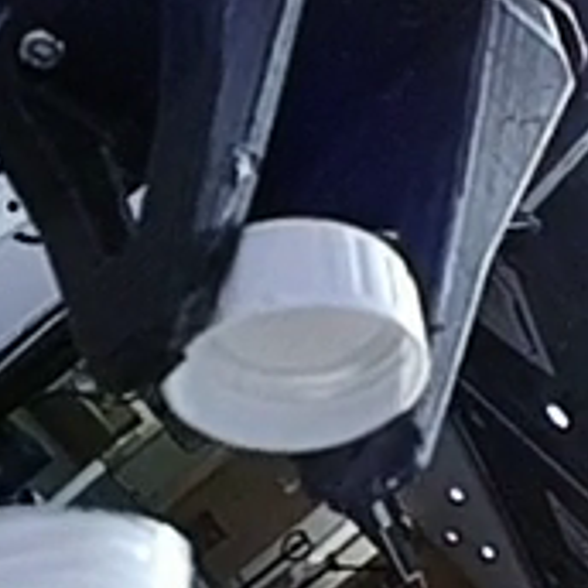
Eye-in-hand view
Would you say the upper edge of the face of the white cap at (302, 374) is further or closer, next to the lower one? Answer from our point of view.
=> Closer.
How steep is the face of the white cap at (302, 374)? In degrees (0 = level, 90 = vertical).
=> 61°.
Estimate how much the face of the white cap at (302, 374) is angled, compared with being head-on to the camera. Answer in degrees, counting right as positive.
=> 7
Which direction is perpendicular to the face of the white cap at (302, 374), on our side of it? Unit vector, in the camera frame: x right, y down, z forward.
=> [0.08, 0.71, -0.70]
